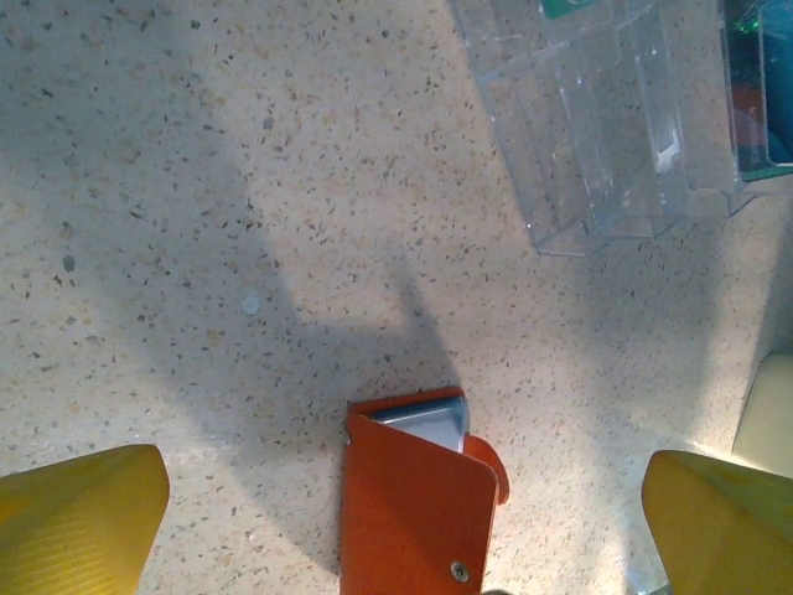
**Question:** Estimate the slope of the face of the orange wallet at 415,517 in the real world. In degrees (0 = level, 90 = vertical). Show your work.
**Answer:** Normal (right, down, forward): (-0.59, 0.14, -0.79)
Up: (0.50, 0.23, -0.84)
Result: 66°

